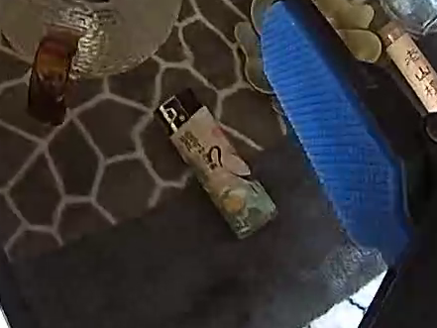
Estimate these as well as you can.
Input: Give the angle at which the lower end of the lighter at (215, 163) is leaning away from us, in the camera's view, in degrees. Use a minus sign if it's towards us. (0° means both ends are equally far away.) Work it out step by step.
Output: Ends: lower (259, 229); upper (171, 96)
Axis, upper to lower (right, down, forward): x=0.55, y=0.84, z=-0.04
Result: -2
